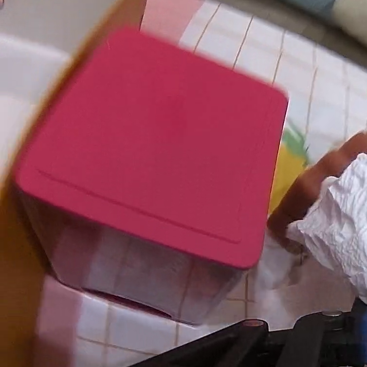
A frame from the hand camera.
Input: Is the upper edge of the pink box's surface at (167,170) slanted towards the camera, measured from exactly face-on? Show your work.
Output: Normal (right, down, forward): (0.18, -0.50, -0.85)
Result: Nope.
